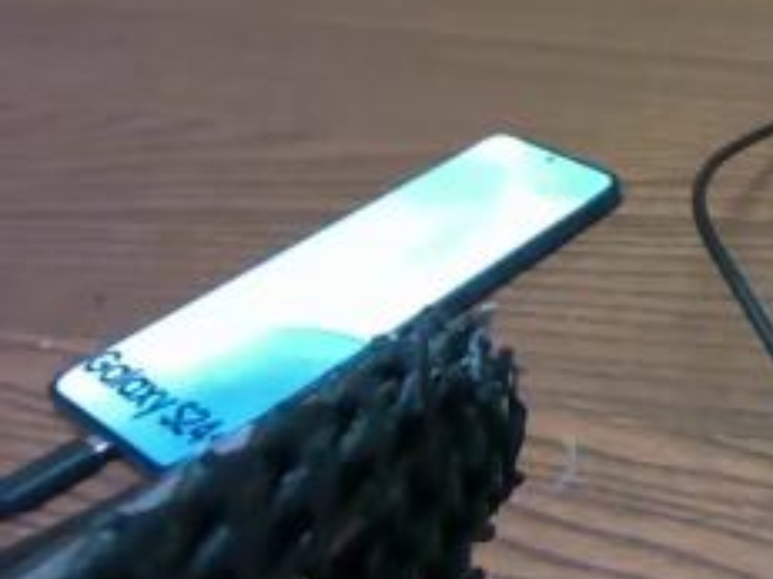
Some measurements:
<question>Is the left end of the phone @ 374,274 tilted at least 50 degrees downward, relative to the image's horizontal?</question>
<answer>No.</answer>
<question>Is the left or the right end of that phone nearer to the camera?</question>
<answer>Left.</answer>
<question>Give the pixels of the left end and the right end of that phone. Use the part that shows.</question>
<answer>82,436 and 598,149</answer>
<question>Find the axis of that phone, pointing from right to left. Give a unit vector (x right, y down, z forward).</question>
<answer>[-0.83, 0.50, -0.26]</answer>
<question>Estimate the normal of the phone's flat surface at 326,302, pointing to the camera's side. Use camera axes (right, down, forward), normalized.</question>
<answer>[-0.29, -0.77, -0.57]</answer>
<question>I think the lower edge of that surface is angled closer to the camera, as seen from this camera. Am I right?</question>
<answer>Yes.</answer>
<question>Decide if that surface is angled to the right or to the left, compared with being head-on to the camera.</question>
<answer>Left.</answer>
